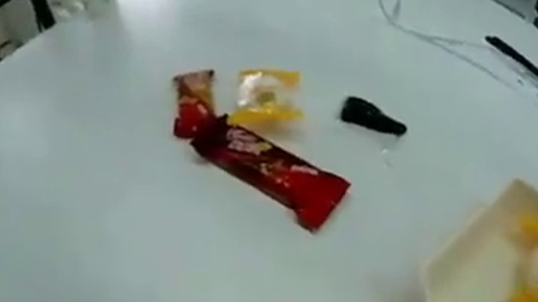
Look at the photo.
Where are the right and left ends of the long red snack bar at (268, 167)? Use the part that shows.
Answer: (335, 209) and (199, 127)
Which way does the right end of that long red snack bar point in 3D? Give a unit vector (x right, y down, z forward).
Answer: [0.81, 0.46, -0.37]
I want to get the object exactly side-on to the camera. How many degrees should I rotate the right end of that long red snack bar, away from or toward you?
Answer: Turn it away from me by 22°.
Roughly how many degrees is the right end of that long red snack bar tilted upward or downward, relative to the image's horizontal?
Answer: Down by 31°.
